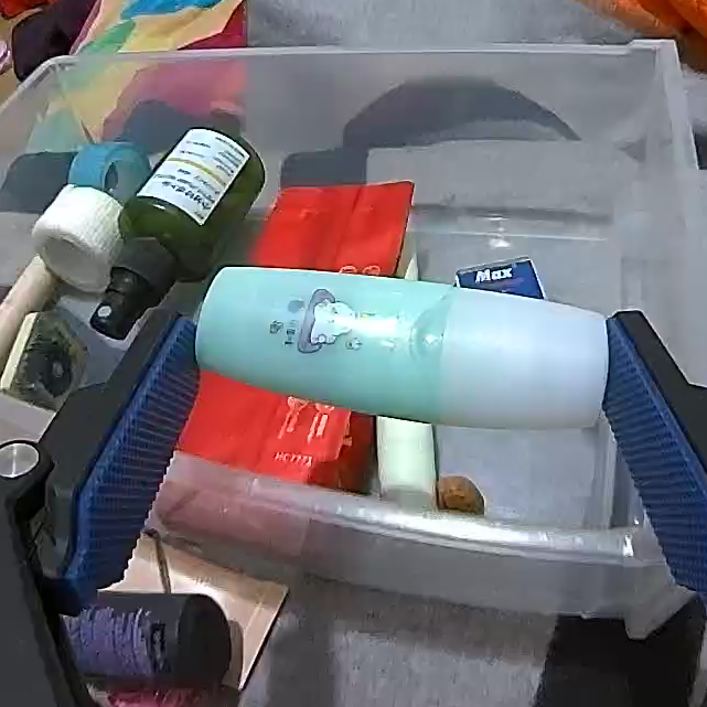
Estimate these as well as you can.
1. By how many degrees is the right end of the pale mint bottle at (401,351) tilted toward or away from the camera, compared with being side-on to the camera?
5 degrees toward
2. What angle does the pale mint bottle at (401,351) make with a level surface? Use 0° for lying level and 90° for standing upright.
8 degrees
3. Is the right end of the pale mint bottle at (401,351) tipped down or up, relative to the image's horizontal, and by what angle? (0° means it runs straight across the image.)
10 degrees down
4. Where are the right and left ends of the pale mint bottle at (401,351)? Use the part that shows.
(605,379) and (199,310)
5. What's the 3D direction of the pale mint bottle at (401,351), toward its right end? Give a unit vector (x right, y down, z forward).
x=0.97, y=0.18, z=-0.15
